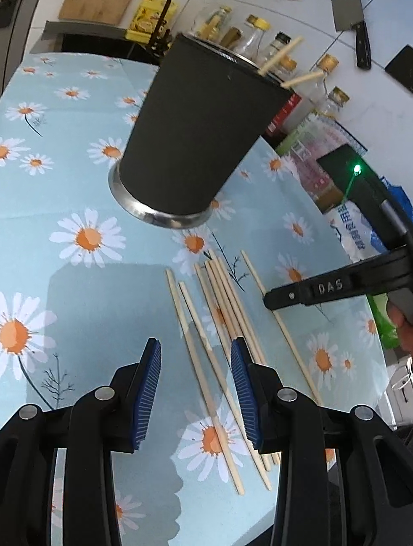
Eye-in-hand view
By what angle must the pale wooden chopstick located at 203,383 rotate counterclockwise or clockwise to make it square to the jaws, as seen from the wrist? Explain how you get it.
Ends: upper 167,269; lower 242,494
Axis, lower to upper (right, down, forward): [-0.32, -0.86, 0.39]
Fingers: [-0.04, -0.23, 0.97]
Result: turn it 22 degrees clockwise
